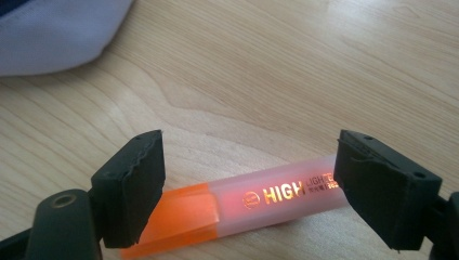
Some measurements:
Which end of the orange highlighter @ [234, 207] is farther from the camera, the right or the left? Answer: right
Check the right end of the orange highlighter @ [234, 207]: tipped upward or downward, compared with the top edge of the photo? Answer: up
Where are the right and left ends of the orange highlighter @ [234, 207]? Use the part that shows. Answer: [343, 177] and [119, 237]
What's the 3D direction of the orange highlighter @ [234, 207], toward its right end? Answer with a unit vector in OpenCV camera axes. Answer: (0.96, -0.20, 0.17)
